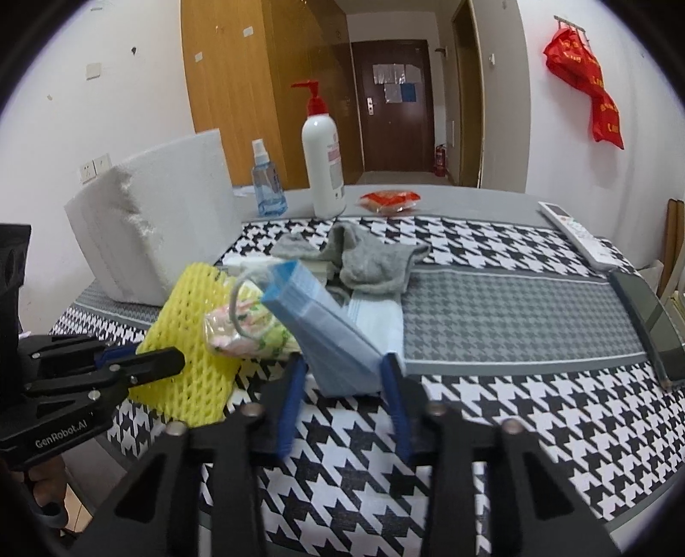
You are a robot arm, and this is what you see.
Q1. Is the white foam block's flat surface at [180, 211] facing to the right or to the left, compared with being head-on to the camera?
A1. right

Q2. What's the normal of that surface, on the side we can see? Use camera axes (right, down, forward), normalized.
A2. (0.98, 0.02, -0.20)

